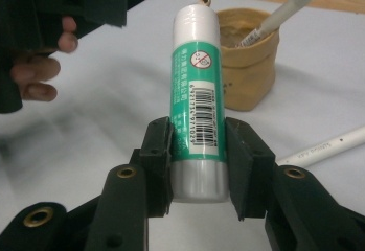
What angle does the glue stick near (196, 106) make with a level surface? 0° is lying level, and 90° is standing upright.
19°.
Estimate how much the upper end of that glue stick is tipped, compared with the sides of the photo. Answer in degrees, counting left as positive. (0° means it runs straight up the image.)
2
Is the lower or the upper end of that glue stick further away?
Upper.
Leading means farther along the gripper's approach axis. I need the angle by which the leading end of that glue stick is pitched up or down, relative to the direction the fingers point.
50° up.
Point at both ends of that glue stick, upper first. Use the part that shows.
(193, 4) and (199, 202)
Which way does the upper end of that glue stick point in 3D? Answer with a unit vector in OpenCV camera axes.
(0.00, -0.93, 0.37)
